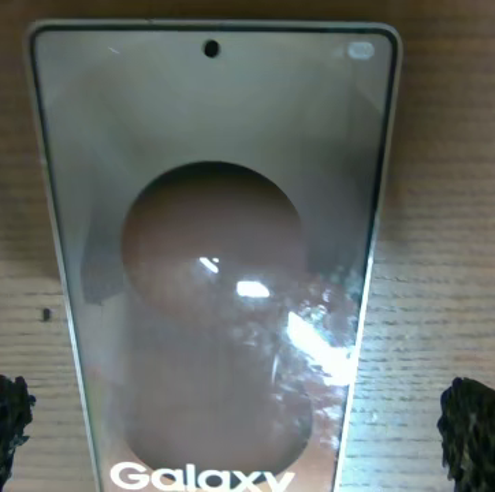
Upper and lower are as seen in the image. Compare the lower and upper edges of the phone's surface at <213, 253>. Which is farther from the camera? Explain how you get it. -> Normal (right, down, forward): [0.02, 0.40, -0.92]
Result: the lower edge
